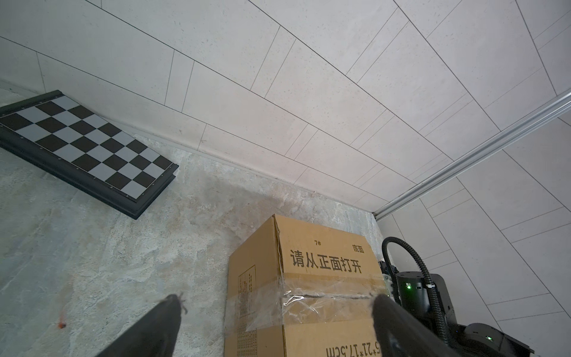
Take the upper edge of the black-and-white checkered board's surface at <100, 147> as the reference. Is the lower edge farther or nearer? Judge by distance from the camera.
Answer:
Nearer
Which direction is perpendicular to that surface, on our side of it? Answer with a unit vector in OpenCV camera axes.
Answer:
[0.55, -0.60, -0.59]
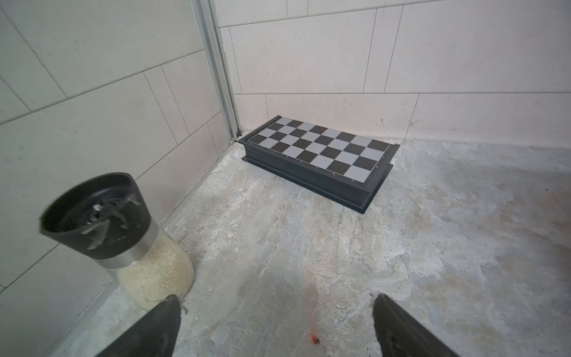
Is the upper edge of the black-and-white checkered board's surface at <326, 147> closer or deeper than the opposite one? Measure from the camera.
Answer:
Deeper
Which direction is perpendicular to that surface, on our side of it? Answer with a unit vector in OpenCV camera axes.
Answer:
[-0.09, -0.77, -0.63]
